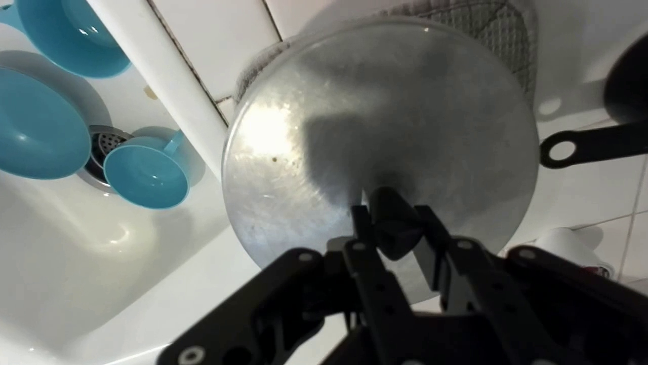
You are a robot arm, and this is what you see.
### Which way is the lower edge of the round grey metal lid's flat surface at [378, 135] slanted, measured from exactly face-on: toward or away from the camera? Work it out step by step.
Normal (right, down, forward): (0.04, 0.47, -0.88)
Result: away

